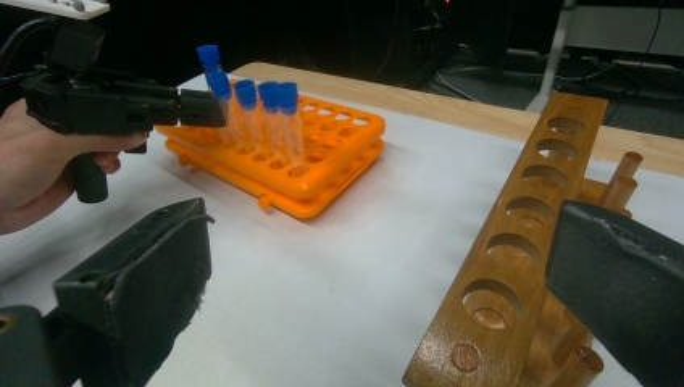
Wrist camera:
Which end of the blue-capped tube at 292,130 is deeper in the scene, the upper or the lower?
Lower.
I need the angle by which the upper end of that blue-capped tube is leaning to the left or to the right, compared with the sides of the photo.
10 degrees left.
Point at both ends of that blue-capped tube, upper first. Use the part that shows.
284,82 and 300,176
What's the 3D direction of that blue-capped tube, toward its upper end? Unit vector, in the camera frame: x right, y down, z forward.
x=-0.05, y=-0.74, z=-0.67
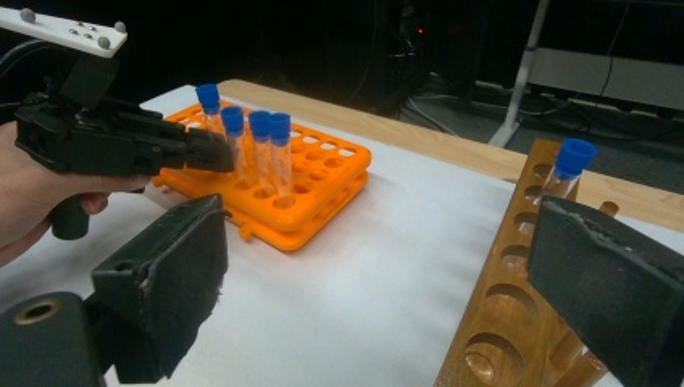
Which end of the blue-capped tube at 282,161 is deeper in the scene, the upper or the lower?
Lower.
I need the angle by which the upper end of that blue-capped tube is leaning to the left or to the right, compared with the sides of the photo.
4 degrees left.
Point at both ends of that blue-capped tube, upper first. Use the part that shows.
279,113 and 285,207
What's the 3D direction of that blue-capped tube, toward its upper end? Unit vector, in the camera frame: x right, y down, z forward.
x=0.05, y=-0.77, z=-0.64
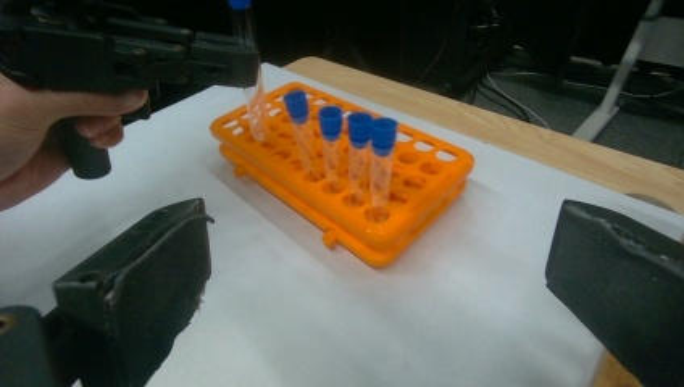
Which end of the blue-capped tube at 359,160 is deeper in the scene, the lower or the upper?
Lower.
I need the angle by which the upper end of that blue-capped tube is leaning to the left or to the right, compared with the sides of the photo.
2 degrees right.
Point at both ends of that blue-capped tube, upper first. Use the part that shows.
361,113 and 357,205
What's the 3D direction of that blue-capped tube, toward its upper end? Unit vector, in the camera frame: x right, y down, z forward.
x=-0.01, y=-0.64, z=-0.77
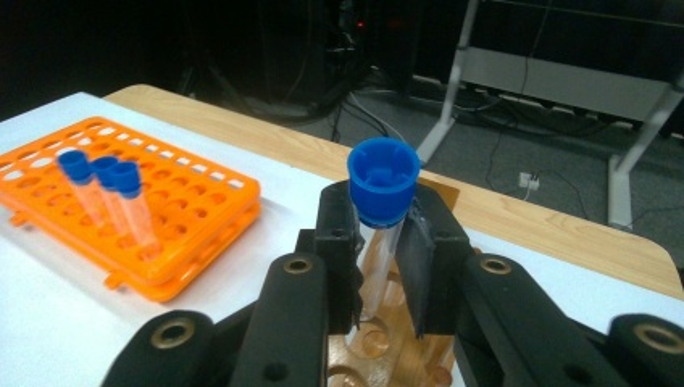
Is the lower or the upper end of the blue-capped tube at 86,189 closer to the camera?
Upper.
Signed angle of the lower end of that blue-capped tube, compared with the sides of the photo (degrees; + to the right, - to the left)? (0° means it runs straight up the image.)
24
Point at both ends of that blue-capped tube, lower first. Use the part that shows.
102,226 and 69,150
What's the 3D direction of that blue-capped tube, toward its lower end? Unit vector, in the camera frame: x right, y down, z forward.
x=-0.20, y=0.69, z=0.70
